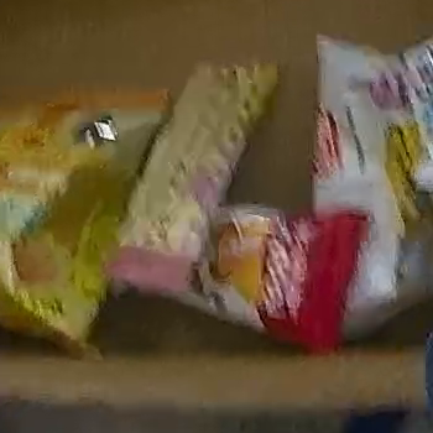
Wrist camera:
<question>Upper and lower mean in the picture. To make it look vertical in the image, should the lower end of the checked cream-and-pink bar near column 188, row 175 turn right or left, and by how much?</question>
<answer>Turn it right by 22°.</answer>
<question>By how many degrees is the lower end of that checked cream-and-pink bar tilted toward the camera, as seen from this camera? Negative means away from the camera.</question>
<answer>29</answer>
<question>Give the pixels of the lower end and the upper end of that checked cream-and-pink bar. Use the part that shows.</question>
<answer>column 139, row 300 and column 238, row 50</answer>
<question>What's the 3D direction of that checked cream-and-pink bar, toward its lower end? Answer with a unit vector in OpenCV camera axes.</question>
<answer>[-0.31, 0.84, -0.44]</answer>
